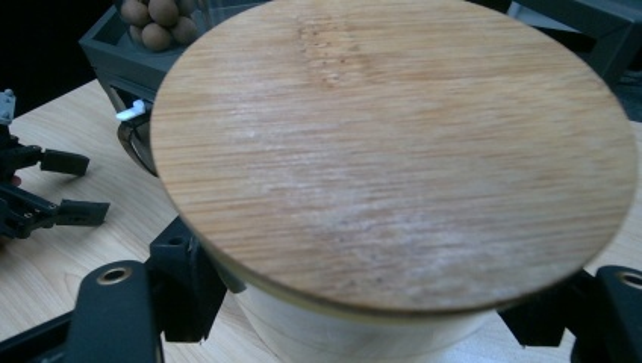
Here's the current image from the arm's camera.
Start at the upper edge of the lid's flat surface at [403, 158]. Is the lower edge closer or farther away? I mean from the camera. Closer.
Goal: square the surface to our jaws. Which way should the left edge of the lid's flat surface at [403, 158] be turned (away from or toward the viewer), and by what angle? 0°.
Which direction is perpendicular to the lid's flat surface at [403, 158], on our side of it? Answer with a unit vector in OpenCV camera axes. x=0.01, y=-0.56, z=-0.83
